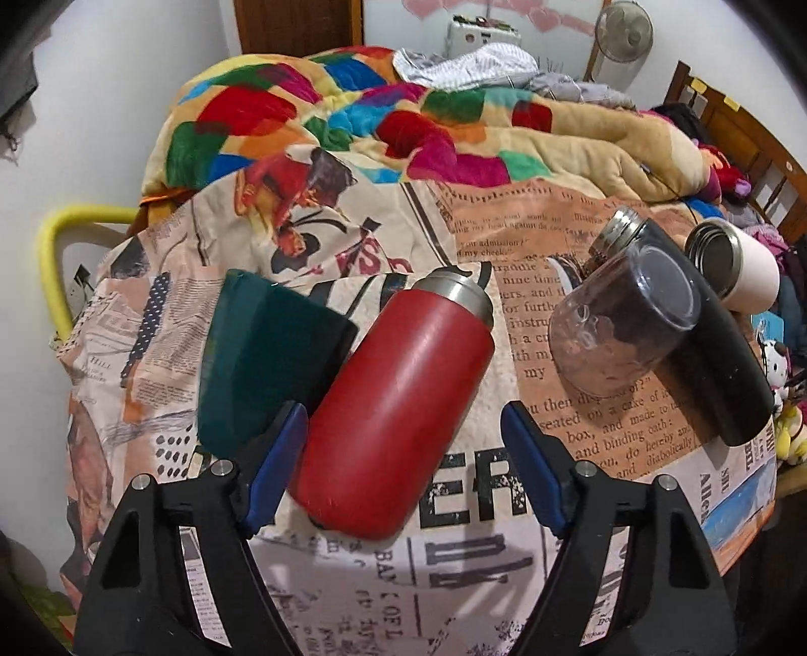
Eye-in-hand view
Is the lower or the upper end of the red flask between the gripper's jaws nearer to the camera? lower
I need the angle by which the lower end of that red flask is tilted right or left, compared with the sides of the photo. left by 27 deg
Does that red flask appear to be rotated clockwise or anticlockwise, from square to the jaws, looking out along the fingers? clockwise
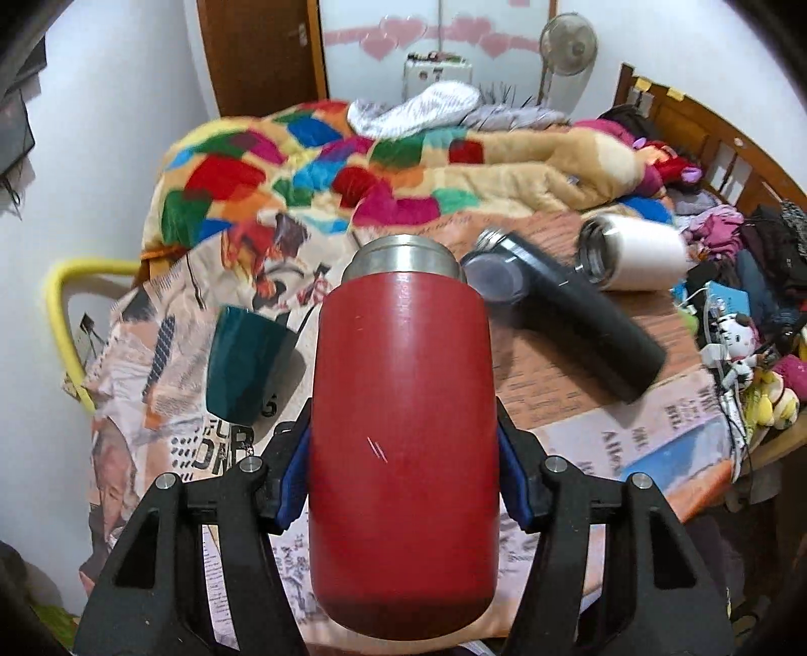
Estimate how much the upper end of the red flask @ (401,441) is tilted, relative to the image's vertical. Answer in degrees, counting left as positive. 0
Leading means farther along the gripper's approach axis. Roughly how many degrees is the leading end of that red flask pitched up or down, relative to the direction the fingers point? up by 53 deg
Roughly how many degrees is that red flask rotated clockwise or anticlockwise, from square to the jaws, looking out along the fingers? 0 deg
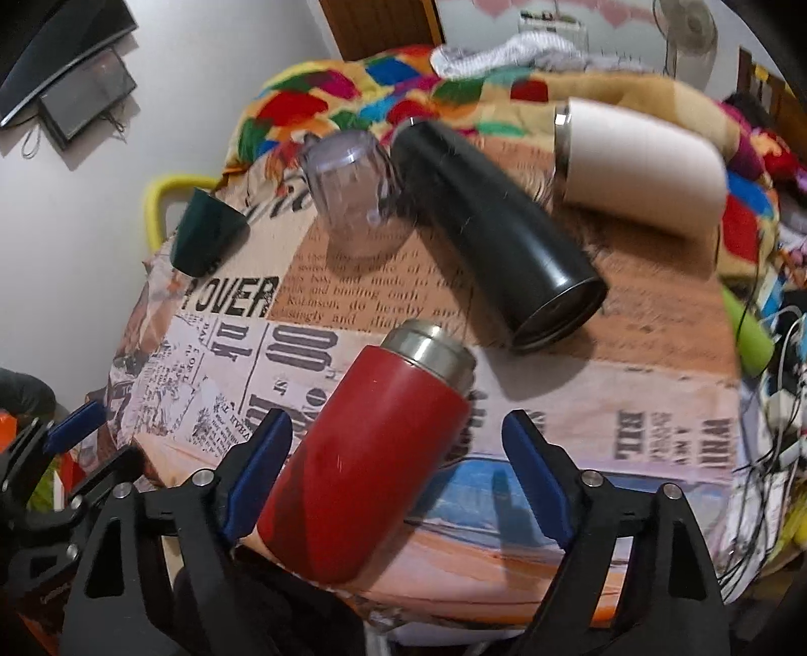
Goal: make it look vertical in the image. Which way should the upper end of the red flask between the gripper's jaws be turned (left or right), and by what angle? turn it left by 32 deg
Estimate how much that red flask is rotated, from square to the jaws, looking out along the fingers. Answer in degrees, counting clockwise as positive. 35
